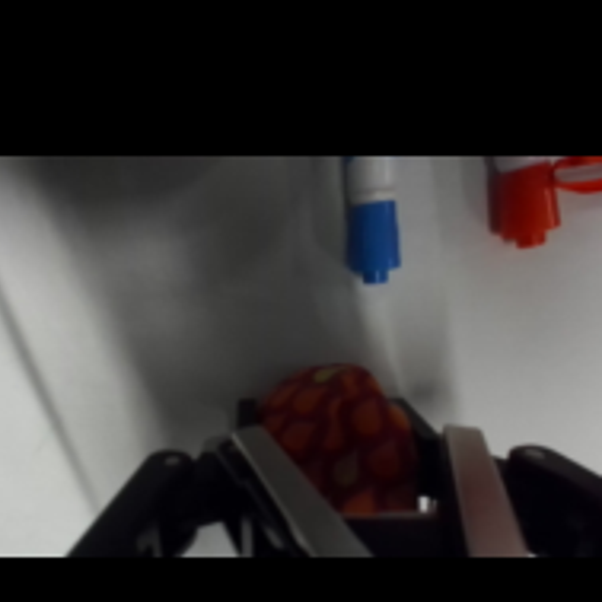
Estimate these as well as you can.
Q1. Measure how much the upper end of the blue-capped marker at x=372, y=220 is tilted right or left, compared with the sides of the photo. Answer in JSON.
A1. {"direction": "left", "degrees": 5}

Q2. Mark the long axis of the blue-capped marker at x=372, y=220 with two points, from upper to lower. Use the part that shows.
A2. x=366, y=152 and x=377, y=283

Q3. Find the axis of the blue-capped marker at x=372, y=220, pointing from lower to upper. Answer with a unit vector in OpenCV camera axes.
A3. (-0.14, -0.98, -0.13)

